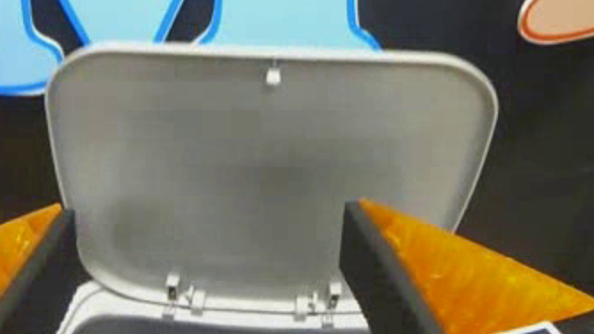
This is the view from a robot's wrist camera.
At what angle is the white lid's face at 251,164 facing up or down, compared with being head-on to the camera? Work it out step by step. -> Normal (right, down, forward): x=-0.01, y=0.68, z=-0.74
Result: 42 deg down.
